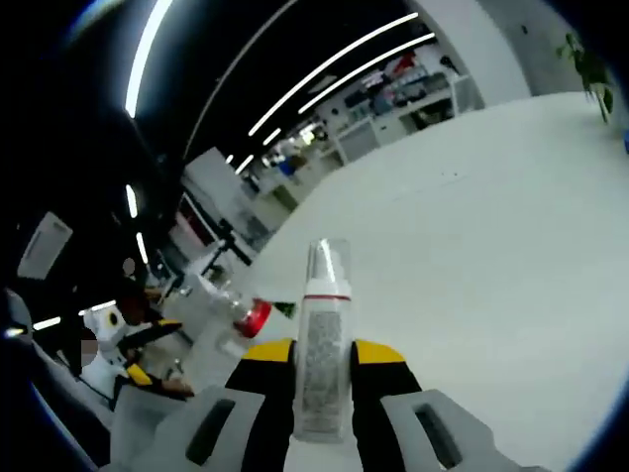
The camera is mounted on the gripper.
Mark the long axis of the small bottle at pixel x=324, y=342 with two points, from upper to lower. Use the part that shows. x=329, y=239 and x=318, y=442
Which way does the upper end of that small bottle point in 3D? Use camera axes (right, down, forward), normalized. x=0.08, y=-0.82, z=0.56
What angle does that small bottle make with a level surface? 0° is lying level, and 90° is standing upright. 21°
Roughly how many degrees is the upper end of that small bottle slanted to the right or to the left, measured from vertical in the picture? 3° to the right
